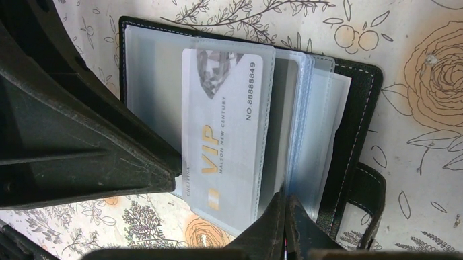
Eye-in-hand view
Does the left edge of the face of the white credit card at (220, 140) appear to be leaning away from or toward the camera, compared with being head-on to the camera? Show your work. Normal (right, down, forward): [-0.66, 0.17, -0.74]
Result: Away from the camera.
